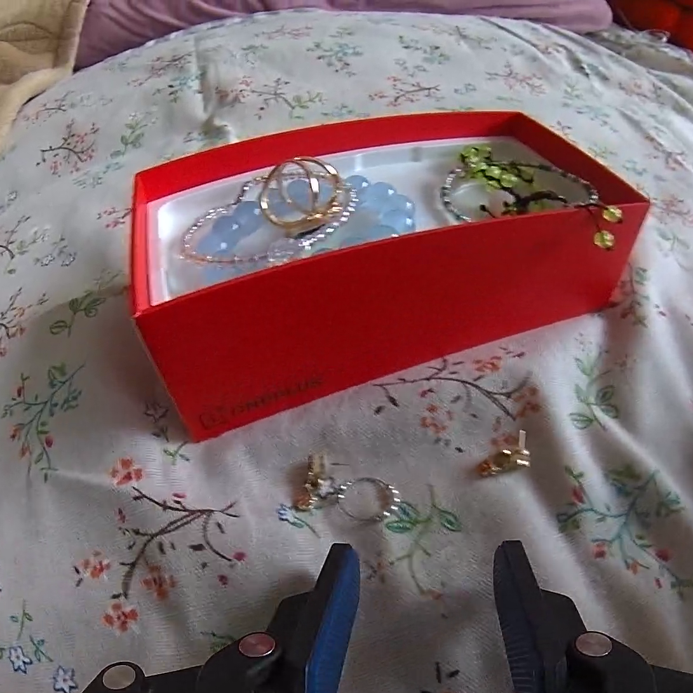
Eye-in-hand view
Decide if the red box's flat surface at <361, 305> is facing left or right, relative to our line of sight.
Right.
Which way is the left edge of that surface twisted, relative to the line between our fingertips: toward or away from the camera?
Toward.
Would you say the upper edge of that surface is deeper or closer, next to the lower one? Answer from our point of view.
Closer.
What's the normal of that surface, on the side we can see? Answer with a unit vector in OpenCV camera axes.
x=0.34, y=0.66, z=-0.67
